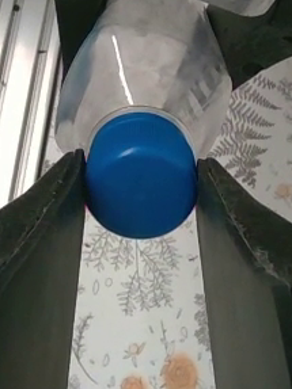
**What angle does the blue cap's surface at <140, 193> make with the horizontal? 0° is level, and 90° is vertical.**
39 deg

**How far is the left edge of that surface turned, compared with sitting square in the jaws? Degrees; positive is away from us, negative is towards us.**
-1

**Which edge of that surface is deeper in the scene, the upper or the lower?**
the lower edge

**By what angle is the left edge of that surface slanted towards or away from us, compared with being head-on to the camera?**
0 deg

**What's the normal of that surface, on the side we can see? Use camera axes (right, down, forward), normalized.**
[0.00, 0.52, -0.85]

